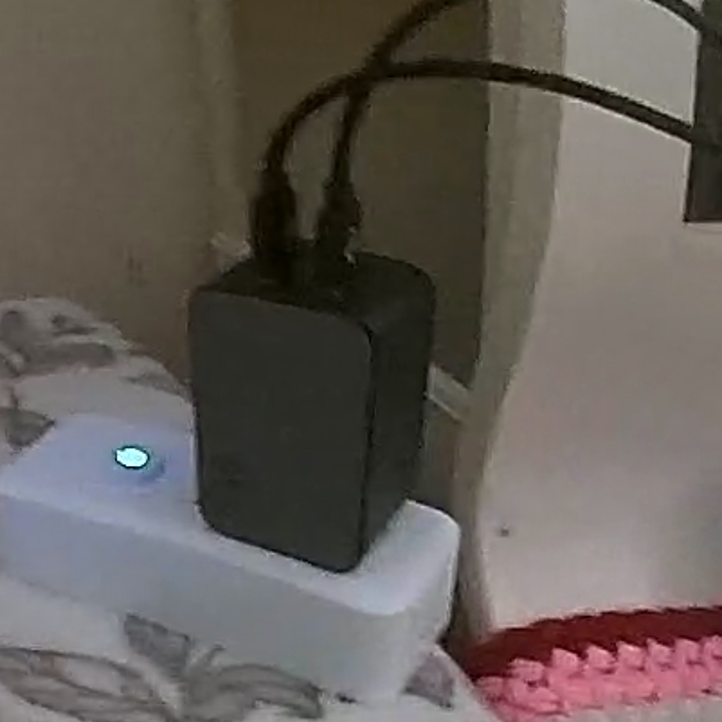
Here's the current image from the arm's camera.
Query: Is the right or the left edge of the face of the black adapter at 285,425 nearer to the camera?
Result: Right
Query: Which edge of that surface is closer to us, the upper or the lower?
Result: Upper
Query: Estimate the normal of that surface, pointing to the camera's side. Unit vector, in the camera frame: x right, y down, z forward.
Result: [-0.34, 0.42, -0.84]
